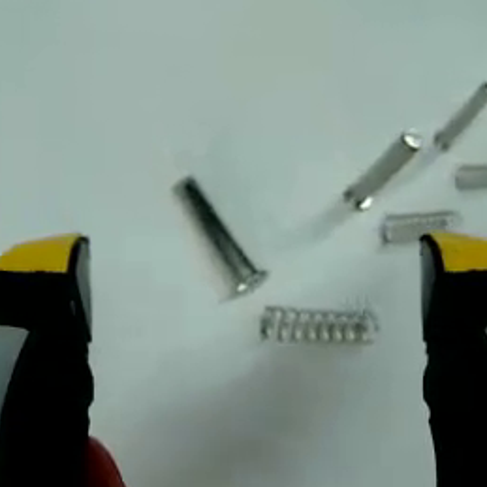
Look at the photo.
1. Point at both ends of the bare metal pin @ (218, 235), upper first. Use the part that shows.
(183, 180) and (254, 288)
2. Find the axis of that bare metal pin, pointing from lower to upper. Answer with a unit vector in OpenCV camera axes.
(-0.53, -0.81, 0.23)
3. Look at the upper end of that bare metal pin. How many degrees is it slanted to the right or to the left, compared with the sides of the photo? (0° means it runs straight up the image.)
33 deg to the left.
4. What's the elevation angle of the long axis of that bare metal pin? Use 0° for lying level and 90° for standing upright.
4 deg.
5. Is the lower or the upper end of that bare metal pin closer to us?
The lower end.
